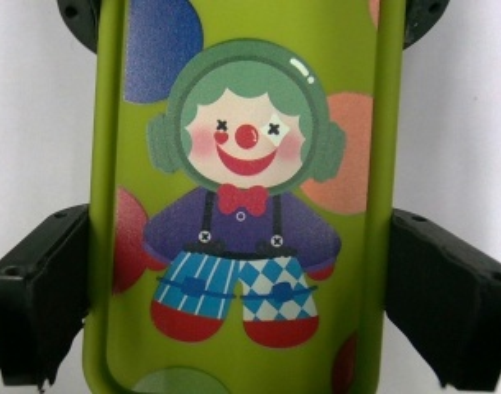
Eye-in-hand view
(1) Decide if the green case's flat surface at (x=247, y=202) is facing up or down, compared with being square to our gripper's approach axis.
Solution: Up
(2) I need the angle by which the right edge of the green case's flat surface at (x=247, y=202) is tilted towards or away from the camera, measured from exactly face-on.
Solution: Away by 7 deg
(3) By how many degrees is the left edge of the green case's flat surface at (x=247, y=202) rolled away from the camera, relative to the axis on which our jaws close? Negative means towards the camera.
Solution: 2
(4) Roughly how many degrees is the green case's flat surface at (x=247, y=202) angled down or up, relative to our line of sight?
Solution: Down by 2 deg
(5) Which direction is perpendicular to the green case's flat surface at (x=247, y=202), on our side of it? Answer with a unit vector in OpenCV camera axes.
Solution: x=0.12, y=0.02, z=-0.99
